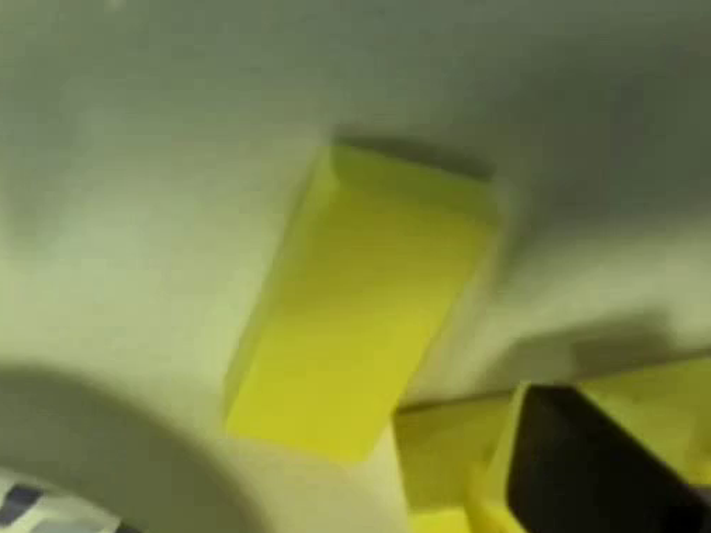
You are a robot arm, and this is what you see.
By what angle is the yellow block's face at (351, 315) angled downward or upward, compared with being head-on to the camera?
36° down.
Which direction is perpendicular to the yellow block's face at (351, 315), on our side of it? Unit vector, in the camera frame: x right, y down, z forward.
(0.04, 0.55, -0.84)
